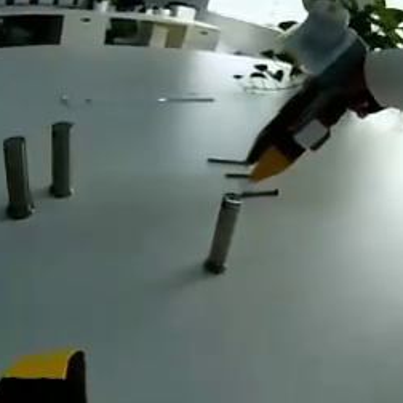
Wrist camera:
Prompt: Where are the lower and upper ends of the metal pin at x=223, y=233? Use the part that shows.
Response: x=213, y=273 and x=234, y=194

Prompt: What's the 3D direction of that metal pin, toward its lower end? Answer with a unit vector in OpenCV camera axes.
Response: x=-0.18, y=0.83, z=0.53

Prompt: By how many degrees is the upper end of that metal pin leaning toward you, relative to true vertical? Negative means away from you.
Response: 0

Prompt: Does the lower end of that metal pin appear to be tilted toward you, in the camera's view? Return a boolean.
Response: False

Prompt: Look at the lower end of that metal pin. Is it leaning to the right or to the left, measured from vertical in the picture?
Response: Left.

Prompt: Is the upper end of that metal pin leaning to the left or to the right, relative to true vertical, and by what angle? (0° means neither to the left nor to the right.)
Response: 0°.

